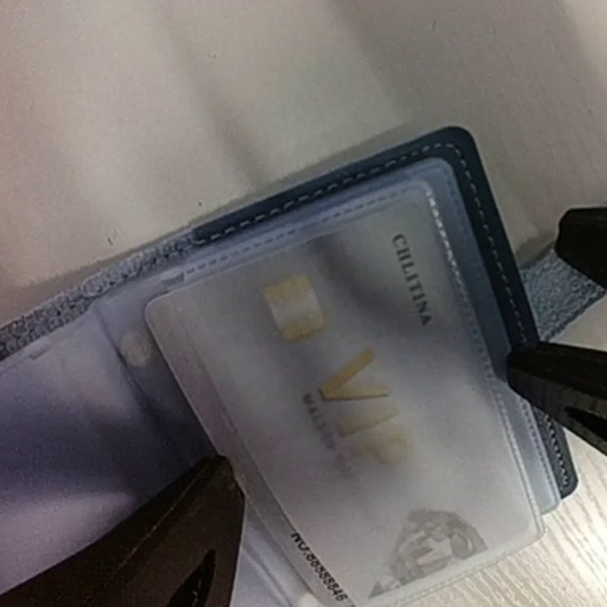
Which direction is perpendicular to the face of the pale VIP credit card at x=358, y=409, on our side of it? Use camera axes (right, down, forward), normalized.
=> x=0.17, y=0.21, z=-0.96
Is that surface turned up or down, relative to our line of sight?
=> down
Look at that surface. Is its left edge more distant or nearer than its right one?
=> nearer
